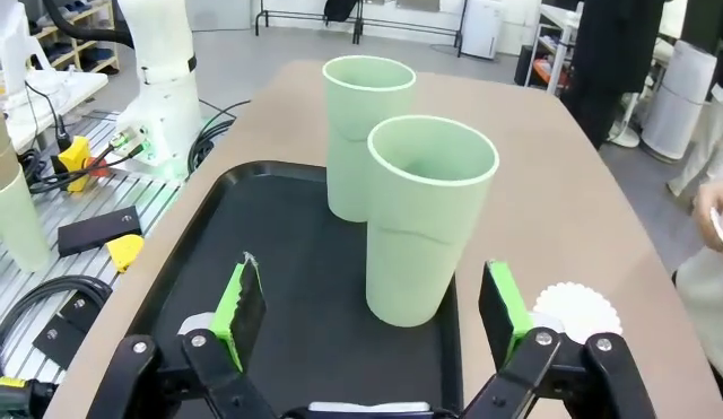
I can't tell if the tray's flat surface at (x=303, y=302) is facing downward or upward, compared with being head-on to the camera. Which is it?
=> Up.
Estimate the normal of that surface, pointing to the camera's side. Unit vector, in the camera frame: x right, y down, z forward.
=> x=0.07, y=-0.77, z=-0.64
